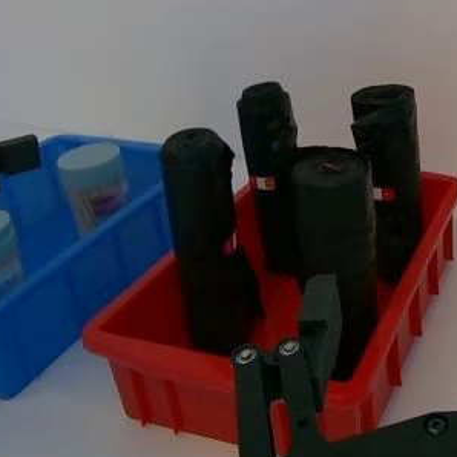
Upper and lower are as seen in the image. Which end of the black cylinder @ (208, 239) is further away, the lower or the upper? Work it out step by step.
Ends: upper (190, 128); lower (228, 354)
Axis, lower to upper (right, down, forward): (-0.14, -0.82, -0.55)
Result: The lower end.
